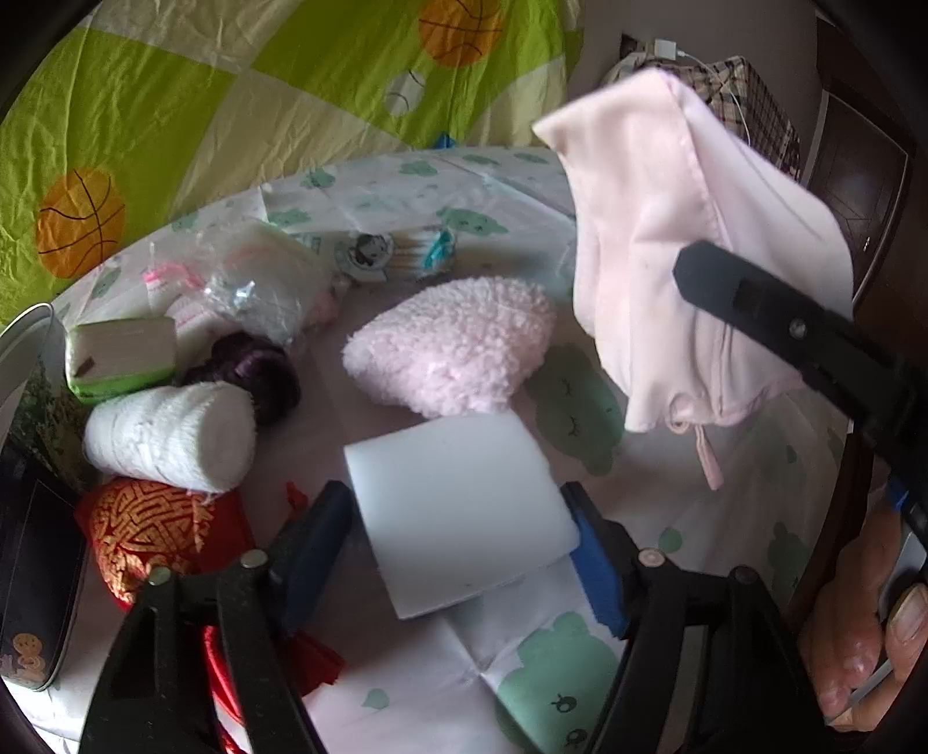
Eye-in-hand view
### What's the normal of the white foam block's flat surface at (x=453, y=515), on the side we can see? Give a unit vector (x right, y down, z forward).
x=-0.01, y=-0.55, z=-0.83

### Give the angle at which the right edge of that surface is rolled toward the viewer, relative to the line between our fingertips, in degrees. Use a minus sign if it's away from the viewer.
3

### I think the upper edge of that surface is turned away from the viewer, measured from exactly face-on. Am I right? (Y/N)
Y

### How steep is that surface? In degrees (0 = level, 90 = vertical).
9 degrees

